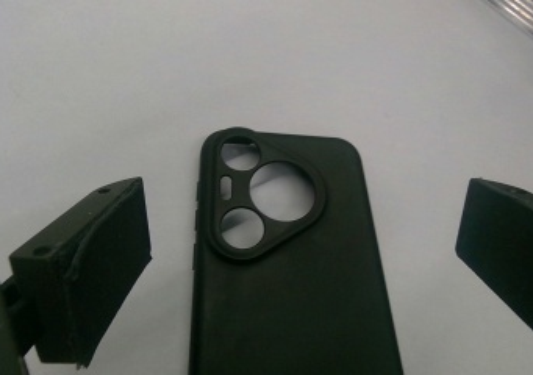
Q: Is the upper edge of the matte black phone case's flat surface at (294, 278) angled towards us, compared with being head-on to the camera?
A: No
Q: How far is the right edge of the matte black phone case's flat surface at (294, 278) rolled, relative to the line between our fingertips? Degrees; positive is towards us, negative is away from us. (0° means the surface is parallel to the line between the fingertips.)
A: -10
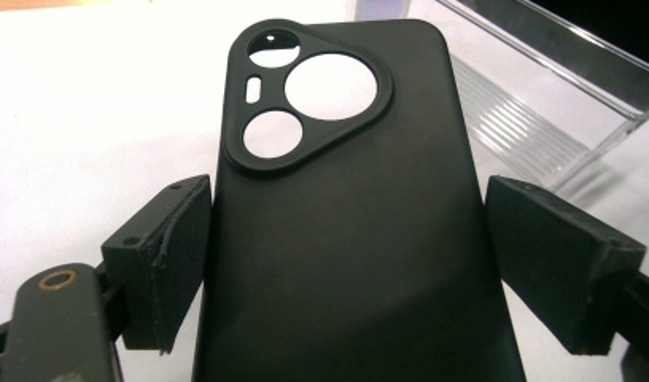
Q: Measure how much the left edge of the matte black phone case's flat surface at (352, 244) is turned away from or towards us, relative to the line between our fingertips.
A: Away by 4°
